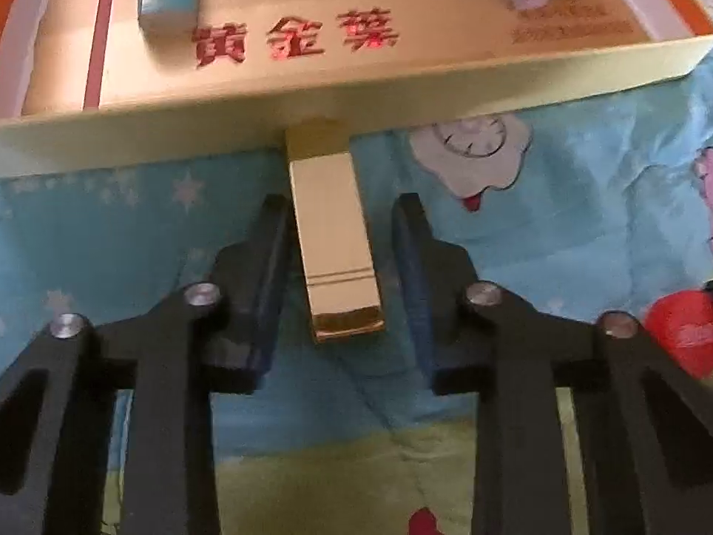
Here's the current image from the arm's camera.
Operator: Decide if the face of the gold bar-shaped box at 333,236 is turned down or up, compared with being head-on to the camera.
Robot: up
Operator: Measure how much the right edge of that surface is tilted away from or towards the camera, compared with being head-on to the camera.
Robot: 7° away
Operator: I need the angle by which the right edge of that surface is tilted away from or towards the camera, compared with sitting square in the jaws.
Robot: 7° away
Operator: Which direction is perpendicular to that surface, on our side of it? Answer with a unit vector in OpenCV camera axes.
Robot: x=0.16, y=-0.24, z=-0.96
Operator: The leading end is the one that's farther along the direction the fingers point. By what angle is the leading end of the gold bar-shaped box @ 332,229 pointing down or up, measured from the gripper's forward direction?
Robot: 40° up
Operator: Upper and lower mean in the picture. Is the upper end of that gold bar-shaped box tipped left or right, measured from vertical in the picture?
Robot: left
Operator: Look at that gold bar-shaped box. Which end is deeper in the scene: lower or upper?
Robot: upper
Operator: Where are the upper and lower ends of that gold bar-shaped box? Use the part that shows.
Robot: 314,121 and 351,337
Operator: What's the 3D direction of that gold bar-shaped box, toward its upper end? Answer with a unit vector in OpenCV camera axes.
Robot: x=-0.18, y=-0.96, z=0.21
